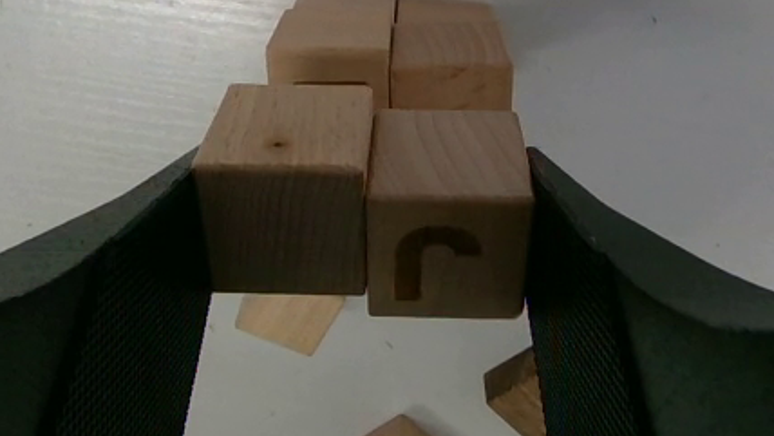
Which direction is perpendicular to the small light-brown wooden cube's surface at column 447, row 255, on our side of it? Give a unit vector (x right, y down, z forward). (-0.06, 0.59, -0.80)
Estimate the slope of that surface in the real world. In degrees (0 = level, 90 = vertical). 2 degrees
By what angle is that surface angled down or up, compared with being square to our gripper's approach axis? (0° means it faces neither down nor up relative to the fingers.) 26 degrees up
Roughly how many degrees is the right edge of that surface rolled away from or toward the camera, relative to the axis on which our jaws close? 2 degrees toward
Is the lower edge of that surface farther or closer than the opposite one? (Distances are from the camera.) Farther
